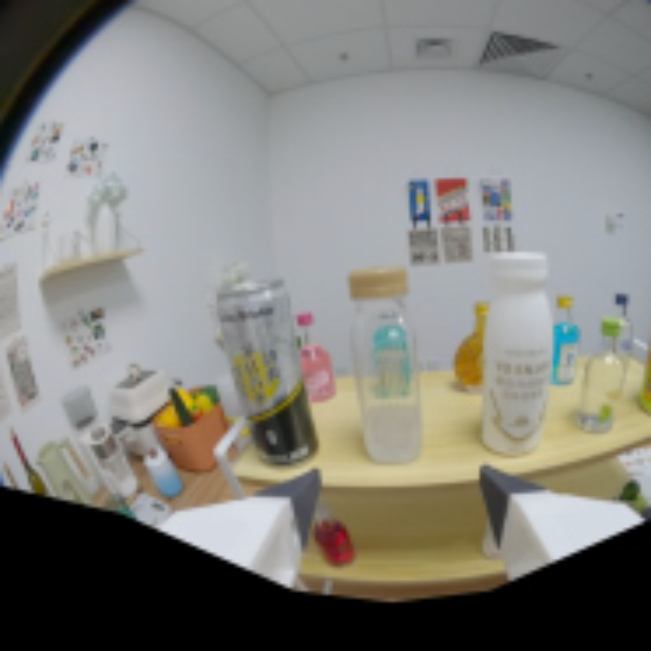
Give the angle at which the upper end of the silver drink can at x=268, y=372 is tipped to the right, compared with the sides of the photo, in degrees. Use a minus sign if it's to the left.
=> -13
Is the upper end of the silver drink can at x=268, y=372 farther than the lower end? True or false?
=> false
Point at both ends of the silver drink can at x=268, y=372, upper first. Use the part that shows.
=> x=250, y=280 and x=293, y=463
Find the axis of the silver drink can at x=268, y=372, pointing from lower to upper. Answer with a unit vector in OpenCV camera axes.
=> x=-0.14, y=-0.96, z=-0.23
